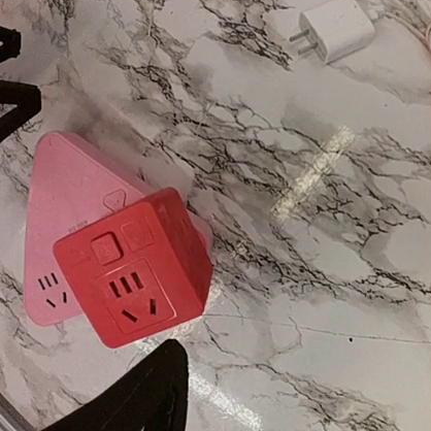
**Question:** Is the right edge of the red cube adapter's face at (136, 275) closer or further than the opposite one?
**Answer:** Closer.

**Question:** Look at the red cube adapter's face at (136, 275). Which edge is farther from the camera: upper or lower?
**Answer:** The lower edge.

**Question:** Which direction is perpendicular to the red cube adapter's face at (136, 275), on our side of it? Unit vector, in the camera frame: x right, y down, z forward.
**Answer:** x=-0.08, y=0.15, z=-0.99

